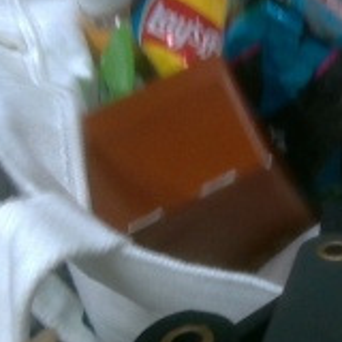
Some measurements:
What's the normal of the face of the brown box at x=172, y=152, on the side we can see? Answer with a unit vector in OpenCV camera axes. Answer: x=-0.37, y=-0.24, z=-0.90
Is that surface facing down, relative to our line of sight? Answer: nope
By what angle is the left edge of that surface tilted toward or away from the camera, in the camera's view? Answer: 23 deg away
